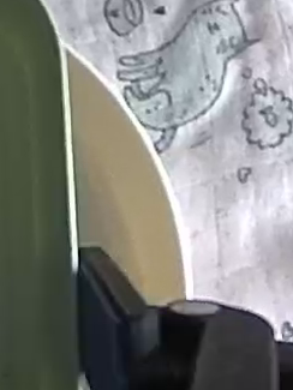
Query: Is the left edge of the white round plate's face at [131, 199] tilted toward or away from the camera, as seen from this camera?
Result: Away from the camera
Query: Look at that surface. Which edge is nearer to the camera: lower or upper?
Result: The lower edge
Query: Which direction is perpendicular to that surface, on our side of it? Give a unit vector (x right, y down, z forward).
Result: (-0.18, -0.35, -0.92)
